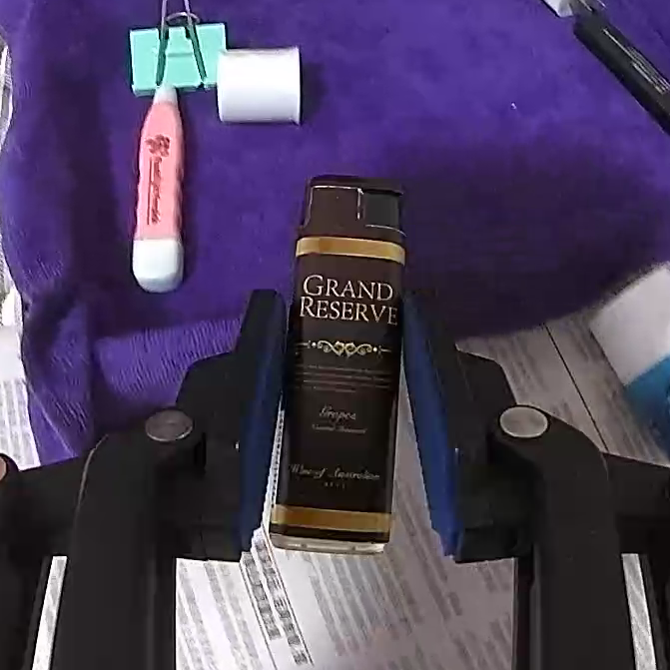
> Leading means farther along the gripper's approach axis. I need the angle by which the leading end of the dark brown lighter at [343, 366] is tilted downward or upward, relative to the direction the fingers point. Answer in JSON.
{"direction": "up", "degrees": 48}
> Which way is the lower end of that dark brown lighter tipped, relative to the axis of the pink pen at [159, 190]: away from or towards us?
away
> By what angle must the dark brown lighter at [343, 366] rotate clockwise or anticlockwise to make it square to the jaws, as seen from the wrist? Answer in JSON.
{"turn": "anticlockwise", "degrees": 4}
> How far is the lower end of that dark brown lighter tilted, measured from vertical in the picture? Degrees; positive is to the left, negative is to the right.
3
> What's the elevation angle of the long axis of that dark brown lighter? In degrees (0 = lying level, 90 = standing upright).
12°
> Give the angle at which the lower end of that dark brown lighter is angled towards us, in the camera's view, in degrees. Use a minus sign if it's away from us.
8
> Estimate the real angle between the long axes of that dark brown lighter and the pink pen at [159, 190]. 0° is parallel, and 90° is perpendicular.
16°
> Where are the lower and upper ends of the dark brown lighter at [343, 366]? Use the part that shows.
[334, 552] and [351, 179]
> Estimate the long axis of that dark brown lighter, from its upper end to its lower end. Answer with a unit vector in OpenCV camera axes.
x=-0.05, y=0.98, z=-0.17
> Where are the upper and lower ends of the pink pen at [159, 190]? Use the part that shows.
[164, 88] and [158, 292]
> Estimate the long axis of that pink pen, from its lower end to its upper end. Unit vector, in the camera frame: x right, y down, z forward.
x=-0.15, y=-0.92, z=0.36
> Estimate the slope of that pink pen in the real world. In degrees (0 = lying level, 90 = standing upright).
0°
